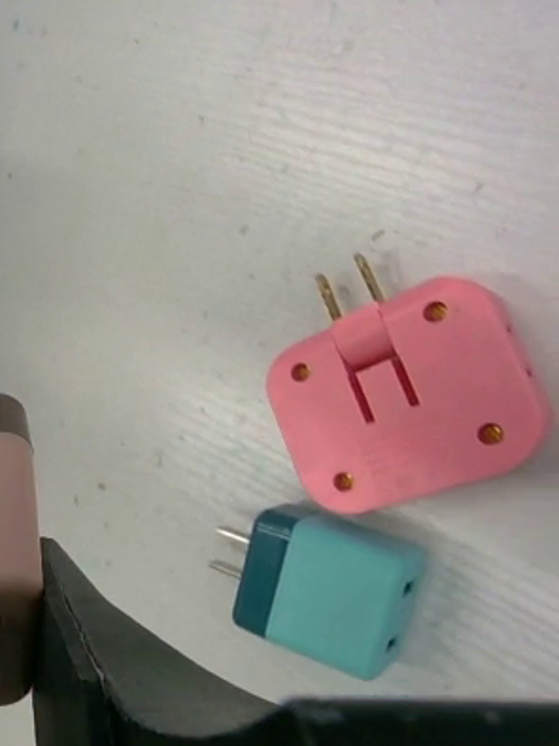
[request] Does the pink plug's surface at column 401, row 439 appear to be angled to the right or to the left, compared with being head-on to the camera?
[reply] left
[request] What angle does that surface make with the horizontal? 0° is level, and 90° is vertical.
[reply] 0°
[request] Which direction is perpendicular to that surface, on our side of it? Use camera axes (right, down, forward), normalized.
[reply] x=-0.41, y=-0.02, z=-0.91
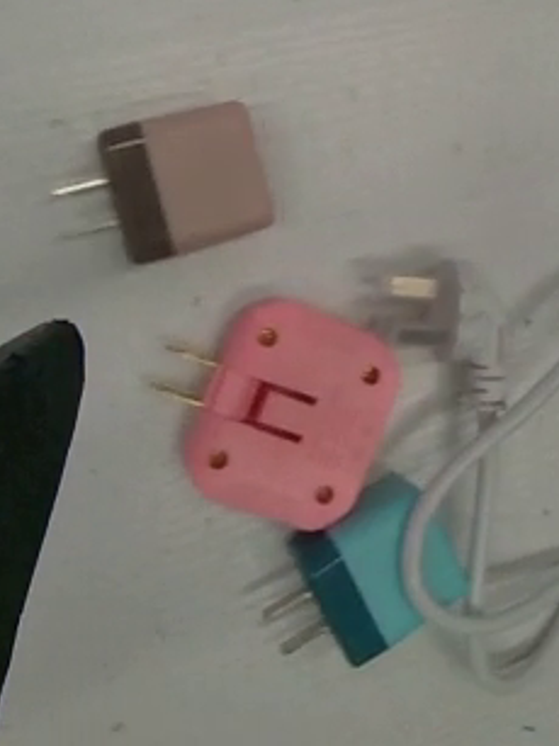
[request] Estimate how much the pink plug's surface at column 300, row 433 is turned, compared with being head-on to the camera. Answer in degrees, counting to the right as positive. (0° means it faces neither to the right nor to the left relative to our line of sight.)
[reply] 11
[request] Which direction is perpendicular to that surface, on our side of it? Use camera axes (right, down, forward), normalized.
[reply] x=0.17, y=0.15, z=-0.97
